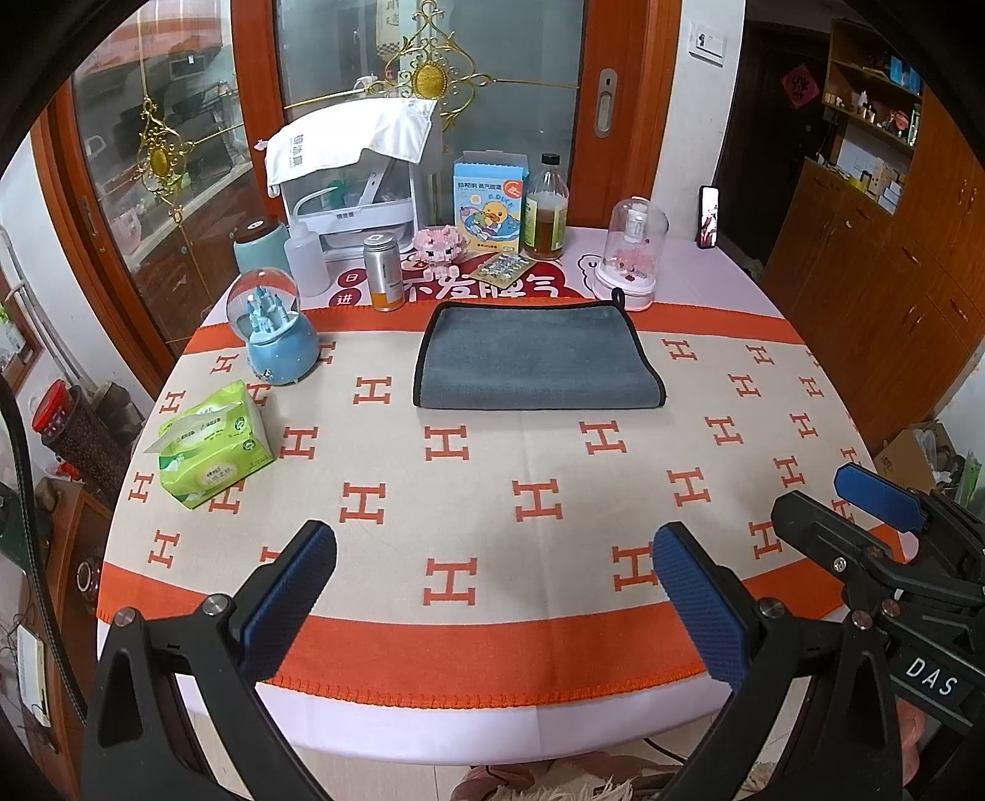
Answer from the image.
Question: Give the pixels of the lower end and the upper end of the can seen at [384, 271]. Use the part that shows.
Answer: [390, 310] and [379, 233]

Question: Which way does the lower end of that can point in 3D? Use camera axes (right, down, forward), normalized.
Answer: (-0.01, 0.72, 0.69)

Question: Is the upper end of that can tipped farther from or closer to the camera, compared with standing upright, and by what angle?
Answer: Farther from the camera by 7°

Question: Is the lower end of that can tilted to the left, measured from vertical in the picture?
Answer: No

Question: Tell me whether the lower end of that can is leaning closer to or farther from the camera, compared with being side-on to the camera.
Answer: Farther from the camera

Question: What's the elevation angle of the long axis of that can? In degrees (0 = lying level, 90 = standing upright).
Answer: 83°

